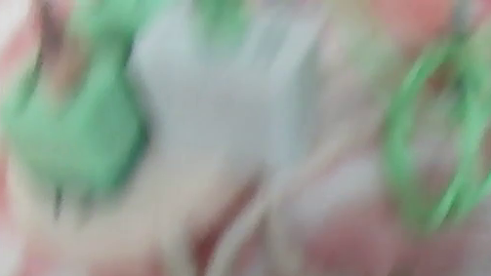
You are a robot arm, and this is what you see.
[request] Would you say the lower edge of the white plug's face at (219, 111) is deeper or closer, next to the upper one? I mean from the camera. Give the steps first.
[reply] Normal (right, down, forward): x=-0.40, y=0.78, z=-0.48
Result: deeper
